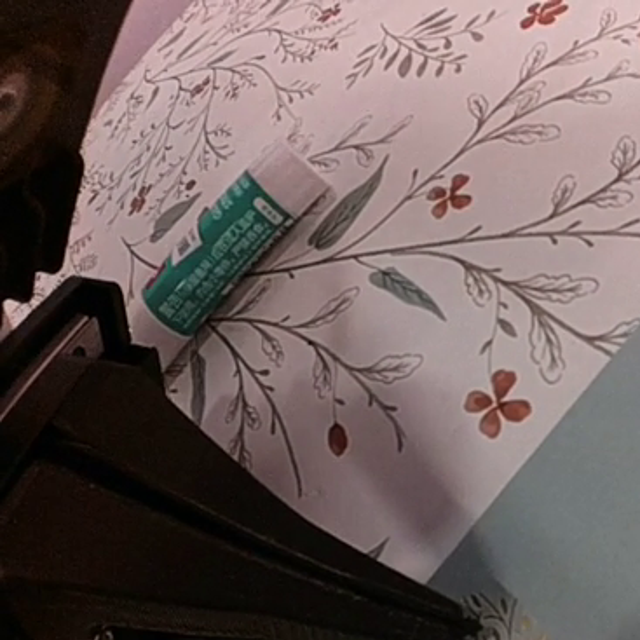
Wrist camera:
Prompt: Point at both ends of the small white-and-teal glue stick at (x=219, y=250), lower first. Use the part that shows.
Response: (x=139, y=346) and (x=305, y=161)

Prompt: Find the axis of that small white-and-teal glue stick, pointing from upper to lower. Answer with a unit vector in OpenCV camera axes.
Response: [-0.69, 0.70, 0.18]

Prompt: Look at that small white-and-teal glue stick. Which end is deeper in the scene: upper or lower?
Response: The lower end

